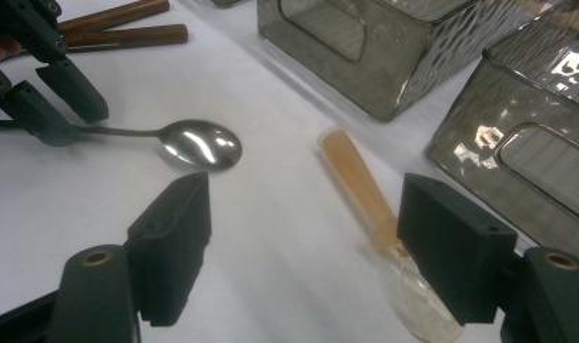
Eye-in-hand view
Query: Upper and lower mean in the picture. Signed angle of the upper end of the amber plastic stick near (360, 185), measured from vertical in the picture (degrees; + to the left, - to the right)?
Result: 30
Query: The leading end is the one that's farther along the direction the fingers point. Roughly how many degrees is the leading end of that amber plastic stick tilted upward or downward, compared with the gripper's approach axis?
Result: up by 40 deg
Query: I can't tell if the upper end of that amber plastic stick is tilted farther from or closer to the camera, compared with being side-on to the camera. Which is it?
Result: farther
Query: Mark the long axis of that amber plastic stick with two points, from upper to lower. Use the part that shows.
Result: (328, 130) and (394, 243)
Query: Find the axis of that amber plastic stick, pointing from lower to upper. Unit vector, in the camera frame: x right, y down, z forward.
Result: (-0.36, -0.79, 0.49)
